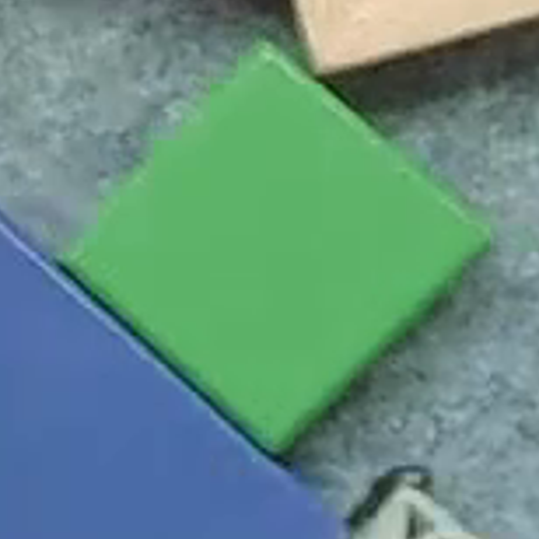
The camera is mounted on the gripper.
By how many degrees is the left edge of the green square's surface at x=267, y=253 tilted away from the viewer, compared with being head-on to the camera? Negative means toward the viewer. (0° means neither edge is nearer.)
-2
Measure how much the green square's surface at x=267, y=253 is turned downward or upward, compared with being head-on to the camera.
Up by 1 deg
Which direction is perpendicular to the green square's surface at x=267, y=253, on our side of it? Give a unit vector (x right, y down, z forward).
(0.04, 0.00, -1.00)
